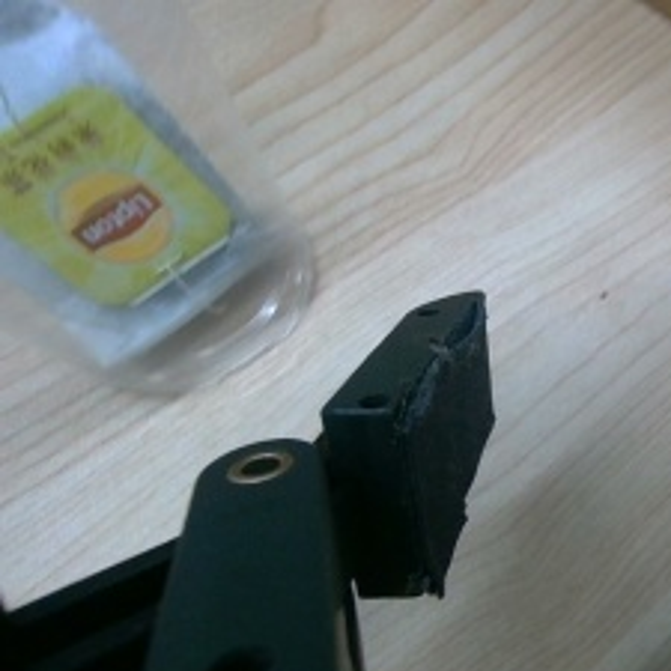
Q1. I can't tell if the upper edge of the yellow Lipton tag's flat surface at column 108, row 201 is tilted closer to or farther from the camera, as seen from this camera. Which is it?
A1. closer to the camera

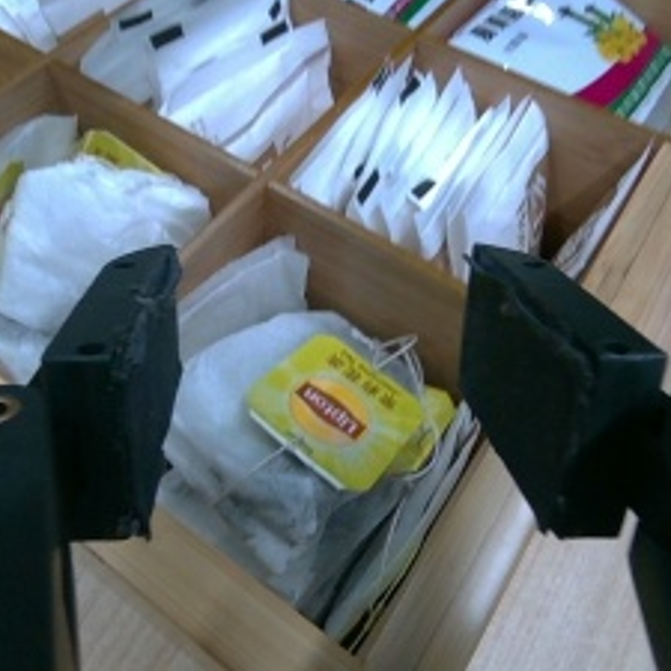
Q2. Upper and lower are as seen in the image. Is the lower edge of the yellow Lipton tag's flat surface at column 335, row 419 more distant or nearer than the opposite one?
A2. nearer

